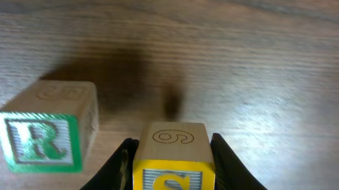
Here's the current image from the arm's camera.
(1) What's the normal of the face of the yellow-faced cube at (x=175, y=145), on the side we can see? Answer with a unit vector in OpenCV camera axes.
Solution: x=0.05, y=-0.92, z=-0.38
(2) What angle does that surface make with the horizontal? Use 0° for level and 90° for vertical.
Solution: 85 degrees
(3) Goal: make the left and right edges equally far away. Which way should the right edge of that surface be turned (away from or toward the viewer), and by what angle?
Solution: turn it toward the viewer by 6 degrees
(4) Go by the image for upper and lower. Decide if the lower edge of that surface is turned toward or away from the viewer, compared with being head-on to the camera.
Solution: toward
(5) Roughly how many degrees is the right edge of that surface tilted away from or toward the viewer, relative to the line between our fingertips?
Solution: away by 2 degrees
